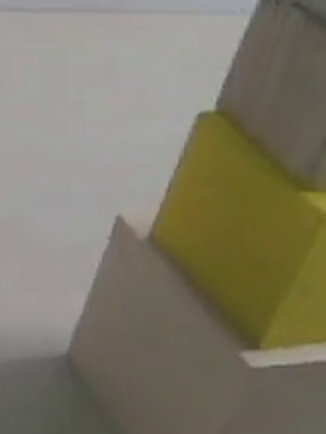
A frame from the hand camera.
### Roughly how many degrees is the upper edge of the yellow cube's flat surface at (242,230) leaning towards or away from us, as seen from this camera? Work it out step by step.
Normal (right, down, forward): x=-0.78, y=0.11, z=-0.62
Result: 10 degrees towards.

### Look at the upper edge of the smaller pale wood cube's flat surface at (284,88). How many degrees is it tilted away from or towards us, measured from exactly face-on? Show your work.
Normal (right, down, forward): x=-0.81, y=0.07, z=-0.58
Result: 2 degrees towards.

